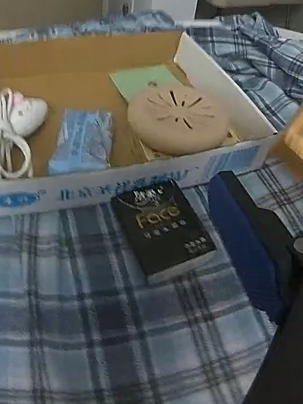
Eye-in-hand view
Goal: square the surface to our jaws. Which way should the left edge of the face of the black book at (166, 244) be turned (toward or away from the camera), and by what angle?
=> 0°.
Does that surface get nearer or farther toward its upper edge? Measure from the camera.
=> Farther.
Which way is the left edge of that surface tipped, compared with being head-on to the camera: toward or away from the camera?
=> Toward.
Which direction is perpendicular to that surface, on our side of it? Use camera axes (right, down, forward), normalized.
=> x=0.13, y=-0.57, z=-0.81
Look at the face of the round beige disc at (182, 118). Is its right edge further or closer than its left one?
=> Further.
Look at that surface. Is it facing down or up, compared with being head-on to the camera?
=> Up.
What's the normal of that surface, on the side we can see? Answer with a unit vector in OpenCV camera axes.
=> x=0.15, y=-0.62, z=-0.77
